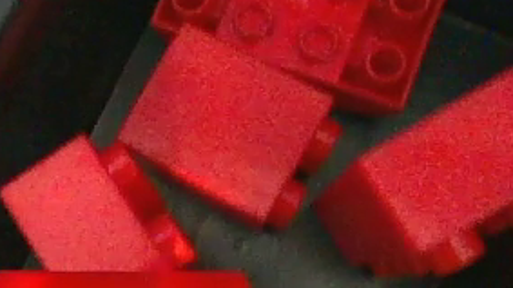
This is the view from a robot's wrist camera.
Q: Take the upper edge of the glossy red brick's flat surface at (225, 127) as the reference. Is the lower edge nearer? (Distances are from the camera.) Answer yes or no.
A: Yes
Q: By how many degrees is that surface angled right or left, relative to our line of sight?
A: 2 degrees right
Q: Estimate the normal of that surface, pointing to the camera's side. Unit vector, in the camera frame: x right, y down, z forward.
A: [0.07, -0.21, -0.98]
